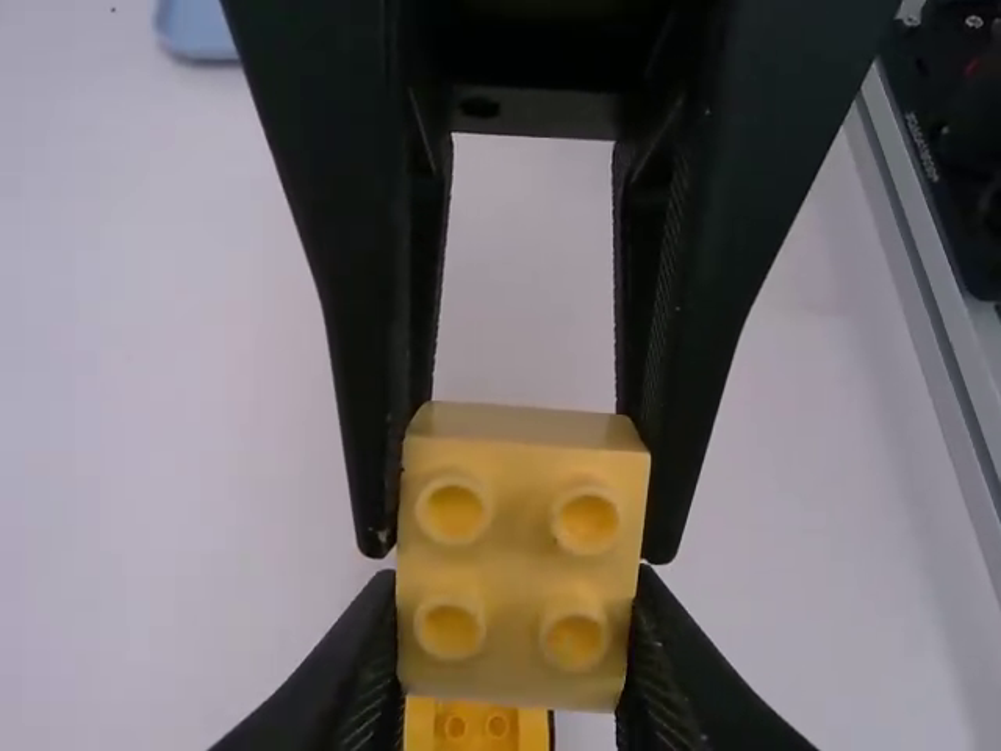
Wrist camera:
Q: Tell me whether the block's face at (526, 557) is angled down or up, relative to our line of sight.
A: down
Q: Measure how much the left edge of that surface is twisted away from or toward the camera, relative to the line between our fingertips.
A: away from the camera by 3 degrees
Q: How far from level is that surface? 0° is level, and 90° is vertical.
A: 35 degrees
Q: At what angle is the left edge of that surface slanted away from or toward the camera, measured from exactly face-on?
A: away from the camera by 3 degrees
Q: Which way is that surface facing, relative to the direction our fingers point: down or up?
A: up
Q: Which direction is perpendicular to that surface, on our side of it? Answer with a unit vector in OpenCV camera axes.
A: [-0.08, 0.17, -0.98]
